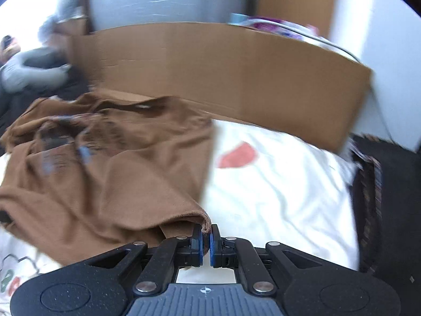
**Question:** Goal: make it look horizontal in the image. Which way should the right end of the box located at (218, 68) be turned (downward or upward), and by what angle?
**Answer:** turn it upward by 11°

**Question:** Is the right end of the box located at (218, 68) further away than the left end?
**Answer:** no

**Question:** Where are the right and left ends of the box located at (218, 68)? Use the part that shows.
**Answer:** (360, 119) and (68, 61)

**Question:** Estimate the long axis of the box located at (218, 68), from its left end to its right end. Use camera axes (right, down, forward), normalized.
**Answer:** [0.87, 0.36, -0.34]

